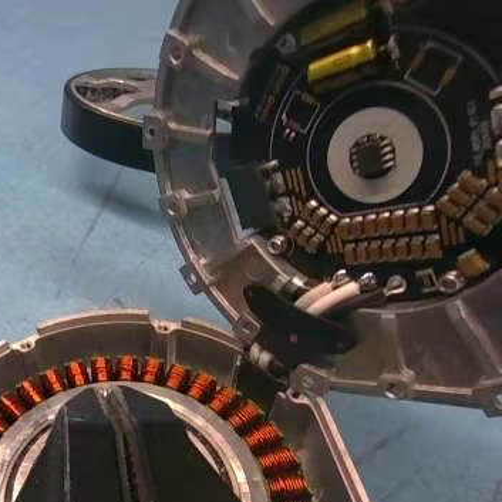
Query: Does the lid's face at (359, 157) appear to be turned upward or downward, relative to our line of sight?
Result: down
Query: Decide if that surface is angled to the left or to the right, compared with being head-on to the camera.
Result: left
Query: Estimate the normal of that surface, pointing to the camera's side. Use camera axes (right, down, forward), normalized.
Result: [-0.52, 0.26, -0.81]
